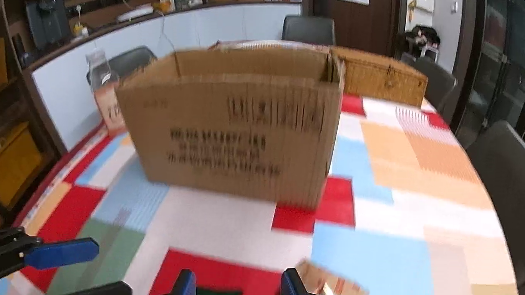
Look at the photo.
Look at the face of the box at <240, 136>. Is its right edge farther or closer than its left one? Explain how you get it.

Normal (right, down, forward): x=-0.24, y=0.58, z=-0.78
Result: Closer.

